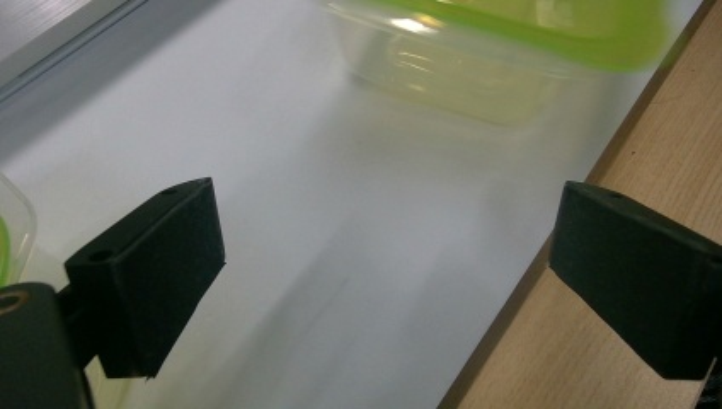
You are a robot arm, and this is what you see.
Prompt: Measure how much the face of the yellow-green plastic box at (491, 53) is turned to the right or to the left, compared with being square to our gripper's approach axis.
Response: Left by 8°

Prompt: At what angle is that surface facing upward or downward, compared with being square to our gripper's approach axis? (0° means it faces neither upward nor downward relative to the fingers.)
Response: Up by 44°

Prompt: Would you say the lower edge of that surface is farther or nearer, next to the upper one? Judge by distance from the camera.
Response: Nearer

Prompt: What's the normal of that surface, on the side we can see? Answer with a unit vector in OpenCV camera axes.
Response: x=-0.10, y=-0.45, z=-0.89

